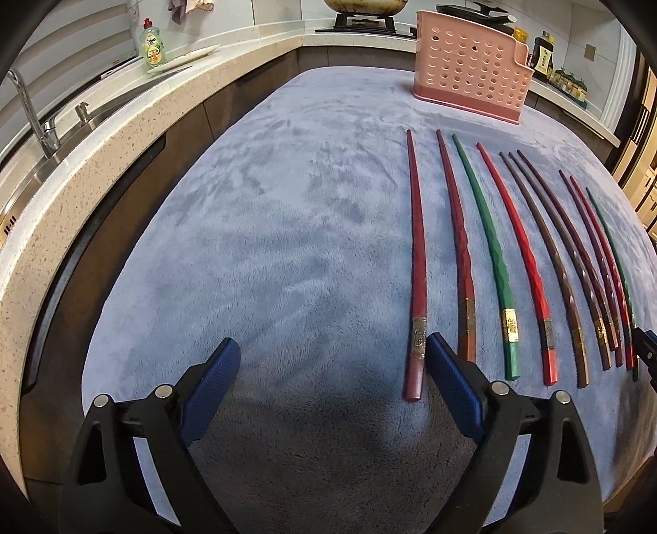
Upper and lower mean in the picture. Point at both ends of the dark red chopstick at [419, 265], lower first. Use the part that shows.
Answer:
[412, 401] and [407, 130]
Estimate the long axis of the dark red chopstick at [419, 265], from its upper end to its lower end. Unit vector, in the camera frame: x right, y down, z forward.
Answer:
(-0.18, 0.83, -0.53)
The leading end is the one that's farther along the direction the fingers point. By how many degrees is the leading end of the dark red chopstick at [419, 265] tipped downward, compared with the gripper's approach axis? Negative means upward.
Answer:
-42
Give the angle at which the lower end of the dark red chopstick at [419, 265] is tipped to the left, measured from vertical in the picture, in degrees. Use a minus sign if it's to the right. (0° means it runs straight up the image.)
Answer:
-1
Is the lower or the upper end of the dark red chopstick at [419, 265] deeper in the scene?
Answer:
The upper end.
